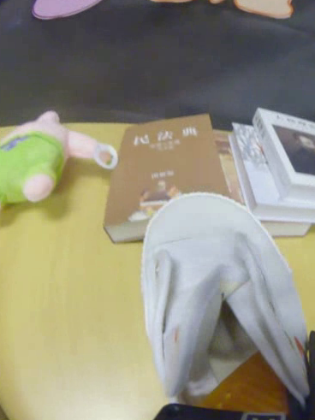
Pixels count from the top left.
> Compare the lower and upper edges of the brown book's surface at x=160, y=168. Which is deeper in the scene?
the upper edge
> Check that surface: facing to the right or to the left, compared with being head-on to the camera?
to the left
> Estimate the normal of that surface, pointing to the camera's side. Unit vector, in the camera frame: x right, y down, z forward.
x=-0.24, y=-0.67, z=-0.70
